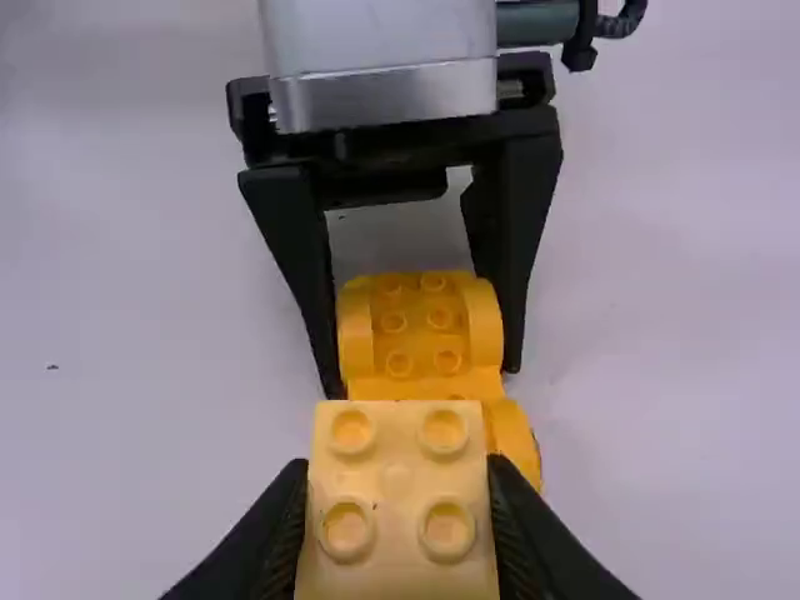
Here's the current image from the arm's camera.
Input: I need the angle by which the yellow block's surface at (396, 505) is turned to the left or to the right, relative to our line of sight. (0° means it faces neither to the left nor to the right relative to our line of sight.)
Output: 1° left
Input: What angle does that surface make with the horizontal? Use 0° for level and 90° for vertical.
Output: 4°
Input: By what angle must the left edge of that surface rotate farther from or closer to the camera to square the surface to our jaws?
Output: 0°
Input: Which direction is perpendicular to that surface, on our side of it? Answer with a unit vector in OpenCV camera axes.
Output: x=-0.01, y=-0.50, z=-0.86
